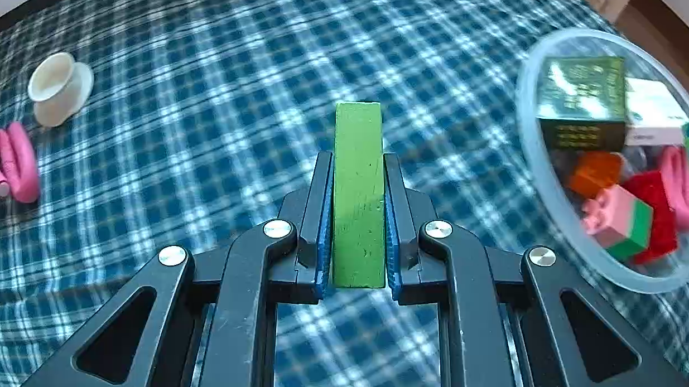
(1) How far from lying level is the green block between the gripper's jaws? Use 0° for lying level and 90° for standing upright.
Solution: 6°.
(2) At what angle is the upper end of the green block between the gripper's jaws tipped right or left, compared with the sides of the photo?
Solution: 1° left.
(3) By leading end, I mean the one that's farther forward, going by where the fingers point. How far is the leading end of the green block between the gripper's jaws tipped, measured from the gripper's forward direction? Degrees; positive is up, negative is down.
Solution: 40
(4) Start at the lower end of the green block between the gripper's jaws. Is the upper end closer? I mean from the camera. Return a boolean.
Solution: False
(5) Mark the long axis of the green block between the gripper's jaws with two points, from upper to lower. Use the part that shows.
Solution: (357, 102) and (360, 288)
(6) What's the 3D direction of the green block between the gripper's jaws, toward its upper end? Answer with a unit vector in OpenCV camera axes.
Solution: x=0.00, y=-0.97, z=0.25
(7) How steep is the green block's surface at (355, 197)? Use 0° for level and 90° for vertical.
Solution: 6°.
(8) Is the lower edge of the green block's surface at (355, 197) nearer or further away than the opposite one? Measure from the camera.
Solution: Nearer.
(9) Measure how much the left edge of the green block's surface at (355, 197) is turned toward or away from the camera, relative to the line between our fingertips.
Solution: 0°.
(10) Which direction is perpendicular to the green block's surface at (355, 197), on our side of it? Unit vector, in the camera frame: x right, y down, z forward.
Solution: x=-0.02, y=-0.25, z=-0.97
